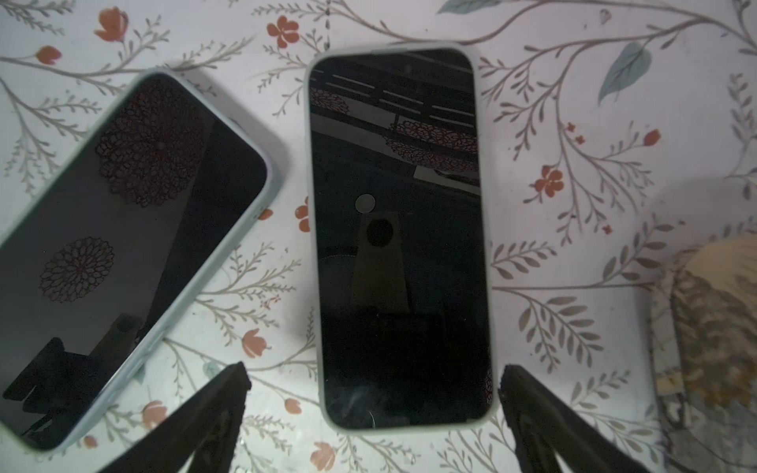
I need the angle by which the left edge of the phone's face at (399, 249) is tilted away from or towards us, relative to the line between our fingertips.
0°
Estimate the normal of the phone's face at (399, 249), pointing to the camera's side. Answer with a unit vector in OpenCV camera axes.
x=0.00, y=-0.03, z=-1.00
